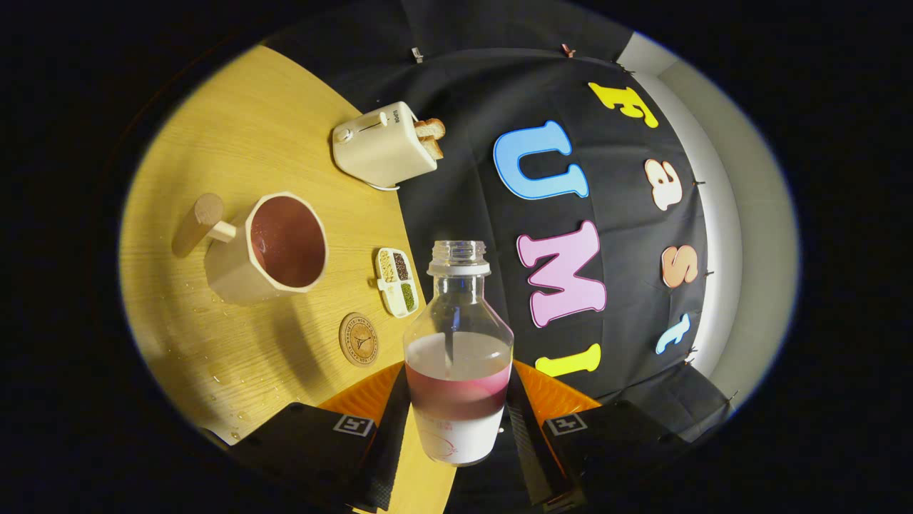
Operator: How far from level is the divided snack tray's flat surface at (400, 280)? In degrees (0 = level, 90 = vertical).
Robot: 4°.
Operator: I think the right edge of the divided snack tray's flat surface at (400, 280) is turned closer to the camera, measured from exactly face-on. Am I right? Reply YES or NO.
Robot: NO
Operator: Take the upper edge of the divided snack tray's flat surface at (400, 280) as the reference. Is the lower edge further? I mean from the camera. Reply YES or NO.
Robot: NO
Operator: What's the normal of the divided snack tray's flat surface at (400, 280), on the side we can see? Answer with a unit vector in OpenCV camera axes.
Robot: x=0.91, y=-0.36, z=-0.20
